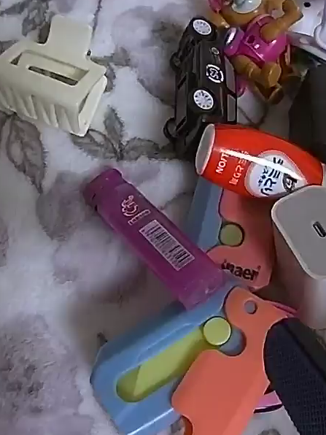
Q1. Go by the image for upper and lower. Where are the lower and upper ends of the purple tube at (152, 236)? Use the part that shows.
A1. (211, 296) and (93, 176)

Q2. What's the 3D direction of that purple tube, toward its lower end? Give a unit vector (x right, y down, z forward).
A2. [0.59, 0.55, -0.59]

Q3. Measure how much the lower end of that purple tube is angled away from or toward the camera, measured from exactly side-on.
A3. 37 degrees toward

